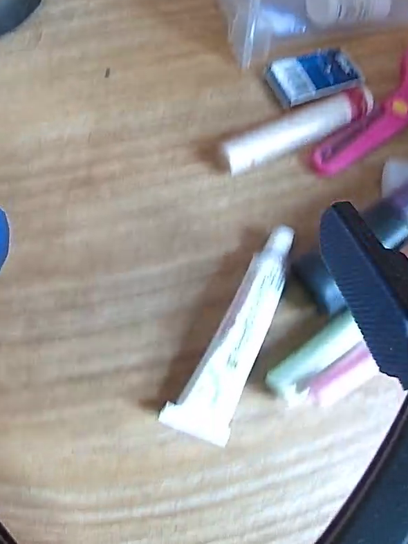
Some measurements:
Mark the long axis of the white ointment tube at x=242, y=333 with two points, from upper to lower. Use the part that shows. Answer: x=285, y=227 and x=191, y=435
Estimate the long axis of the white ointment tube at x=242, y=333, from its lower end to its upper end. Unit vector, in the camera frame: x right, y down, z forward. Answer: (0.40, -0.89, 0.23)
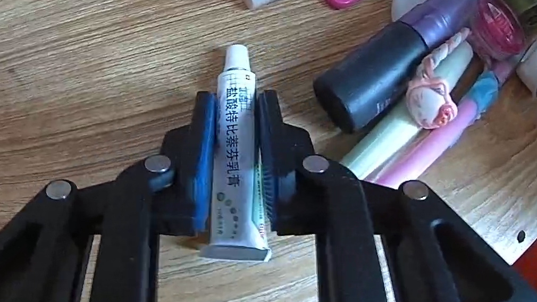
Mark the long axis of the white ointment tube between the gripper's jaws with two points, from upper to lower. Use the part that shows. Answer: x=236, y=44 and x=236, y=262
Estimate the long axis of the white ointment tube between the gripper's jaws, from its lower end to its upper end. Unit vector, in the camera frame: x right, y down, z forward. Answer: (-0.04, -0.96, 0.27)
